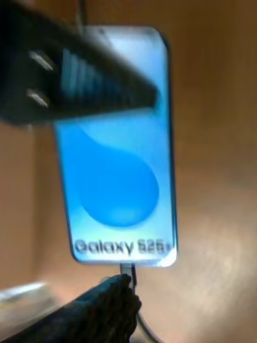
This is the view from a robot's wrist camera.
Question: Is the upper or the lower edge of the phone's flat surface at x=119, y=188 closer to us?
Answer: the upper edge

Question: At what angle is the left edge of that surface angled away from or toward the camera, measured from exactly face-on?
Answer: 23° away from the camera

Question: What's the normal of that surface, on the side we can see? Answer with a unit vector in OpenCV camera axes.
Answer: [-0.36, 0.20, -0.91]

